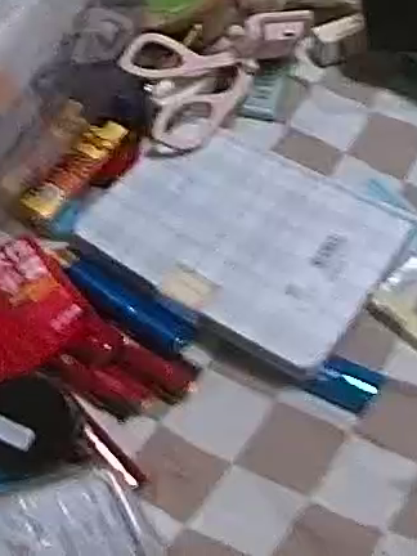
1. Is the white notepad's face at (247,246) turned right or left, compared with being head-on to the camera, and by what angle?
0°
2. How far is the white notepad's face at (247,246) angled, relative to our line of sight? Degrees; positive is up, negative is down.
30
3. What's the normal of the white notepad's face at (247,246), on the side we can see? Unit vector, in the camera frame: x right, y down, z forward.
[-0.02, -0.47, -0.88]
